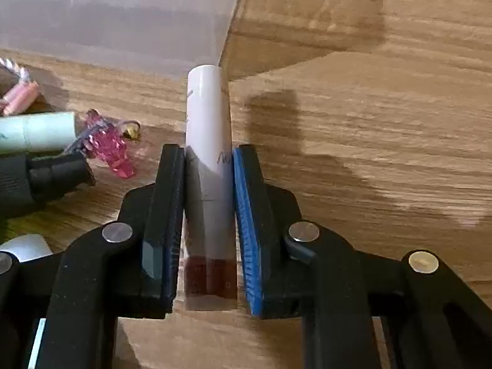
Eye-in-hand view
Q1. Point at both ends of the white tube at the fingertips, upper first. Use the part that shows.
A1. (209,65) and (209,307)

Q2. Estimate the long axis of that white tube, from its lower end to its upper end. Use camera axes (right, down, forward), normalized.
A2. x=-0.05, y=-0.91, z=0.42

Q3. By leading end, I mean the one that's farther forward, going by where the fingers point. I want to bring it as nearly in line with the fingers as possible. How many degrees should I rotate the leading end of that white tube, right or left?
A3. turn it left by 1°

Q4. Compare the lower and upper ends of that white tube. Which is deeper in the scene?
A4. upper

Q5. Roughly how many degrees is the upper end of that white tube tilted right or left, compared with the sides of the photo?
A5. 0°

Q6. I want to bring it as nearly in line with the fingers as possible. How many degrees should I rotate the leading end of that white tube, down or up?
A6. turn it down by 32°

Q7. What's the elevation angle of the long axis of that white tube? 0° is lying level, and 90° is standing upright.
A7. 2°

